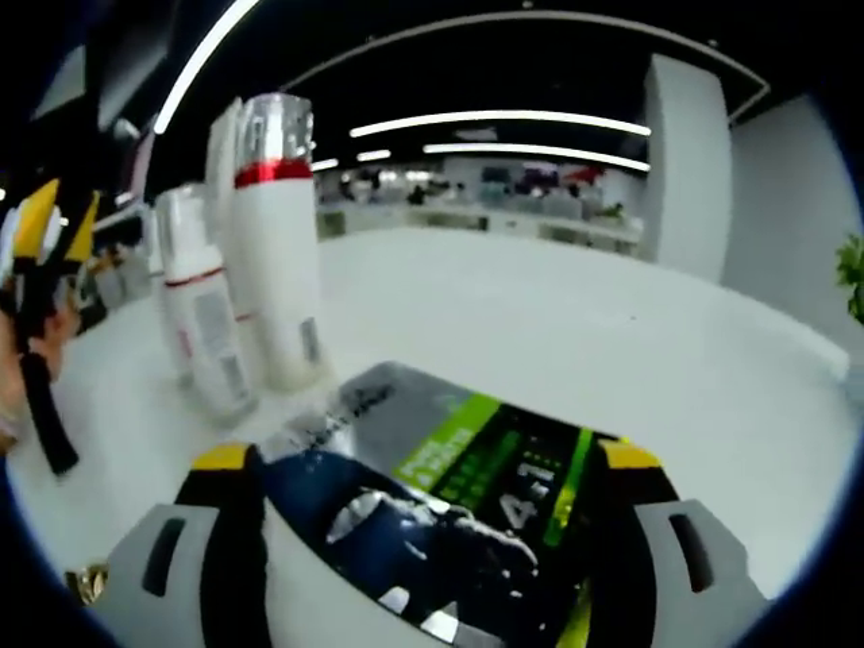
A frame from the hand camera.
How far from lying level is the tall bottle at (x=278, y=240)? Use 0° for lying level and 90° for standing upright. 86 degrees.
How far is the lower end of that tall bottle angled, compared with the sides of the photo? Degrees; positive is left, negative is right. -5
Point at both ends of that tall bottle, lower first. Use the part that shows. (x=304, y=388) and (x=278, y=93)
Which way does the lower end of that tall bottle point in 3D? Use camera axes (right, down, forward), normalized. [0.02, 0.93, 0.36]
